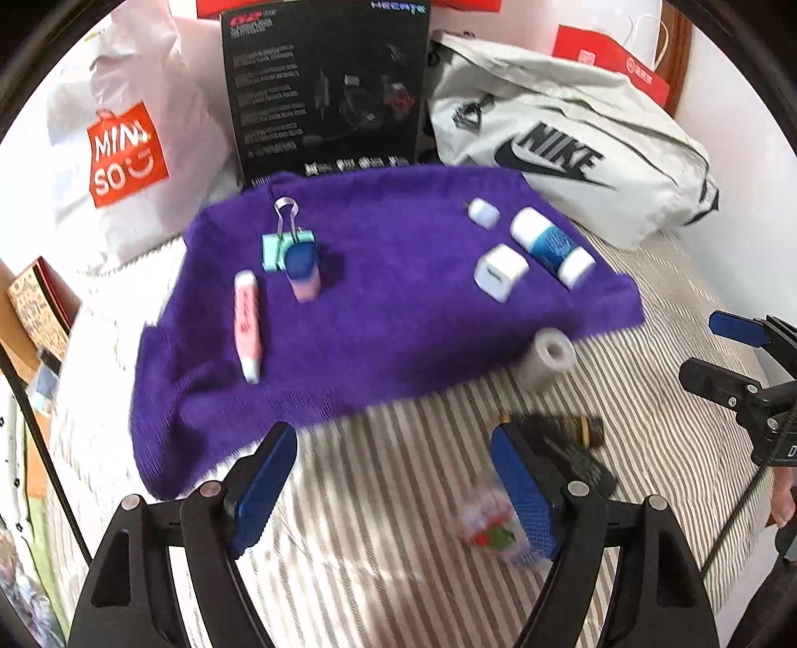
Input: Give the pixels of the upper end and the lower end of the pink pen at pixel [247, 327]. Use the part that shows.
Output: [245, 271] and [253, 383]
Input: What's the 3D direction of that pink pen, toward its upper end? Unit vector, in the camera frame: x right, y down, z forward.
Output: x=-0.33, y=-0.79, z=0.52
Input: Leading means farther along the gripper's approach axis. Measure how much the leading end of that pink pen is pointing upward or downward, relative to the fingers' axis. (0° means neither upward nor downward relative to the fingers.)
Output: 45° up.
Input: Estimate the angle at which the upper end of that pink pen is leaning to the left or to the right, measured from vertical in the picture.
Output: 4° left.
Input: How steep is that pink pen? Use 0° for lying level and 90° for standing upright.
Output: 1°.
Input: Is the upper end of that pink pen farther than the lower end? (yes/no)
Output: Yes.
